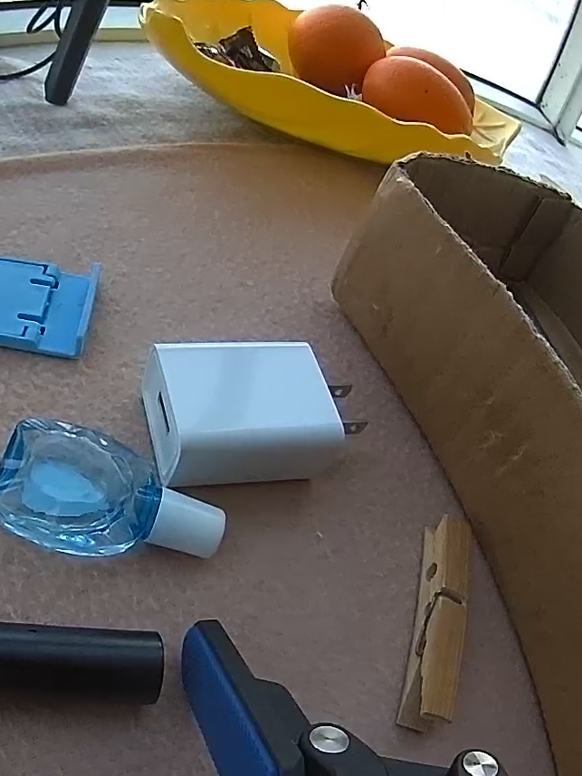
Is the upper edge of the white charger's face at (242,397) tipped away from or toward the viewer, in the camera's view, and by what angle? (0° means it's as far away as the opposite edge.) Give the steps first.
Normal (right, down, forward): x=0.36, y=-0.60, z=-0.71
Result: 38° away.
